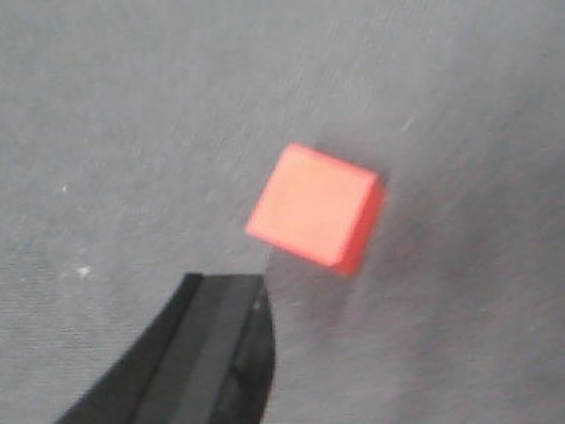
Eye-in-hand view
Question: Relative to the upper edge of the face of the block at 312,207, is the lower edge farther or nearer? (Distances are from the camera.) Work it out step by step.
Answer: Normal (right, down, forward): [-0.21, -0.23, -0.95]
Result: Nearer.

